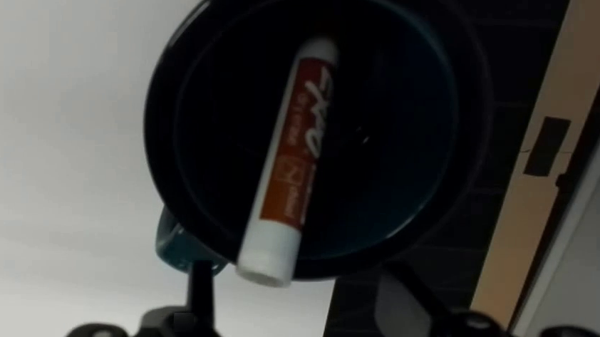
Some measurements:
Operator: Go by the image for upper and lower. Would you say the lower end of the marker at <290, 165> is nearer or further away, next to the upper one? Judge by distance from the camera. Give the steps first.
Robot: Ends: lower <259, 283>; upper <324, 36>
Axis, upper to lower (right, down, forward): [-0.21, 0.89, -0.41]
Result: nearer
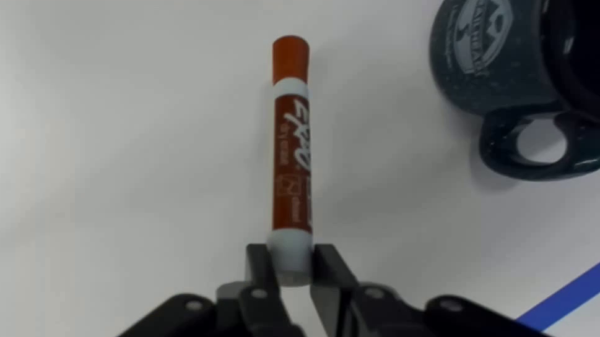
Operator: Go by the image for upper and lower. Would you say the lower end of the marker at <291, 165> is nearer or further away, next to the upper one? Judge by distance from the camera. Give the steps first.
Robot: Ends: lower <292, 286>; upper <290, 35>
Axis, upper to lower (right, down, forward): [0.03, 0.87, -0.48]
Result: nearer
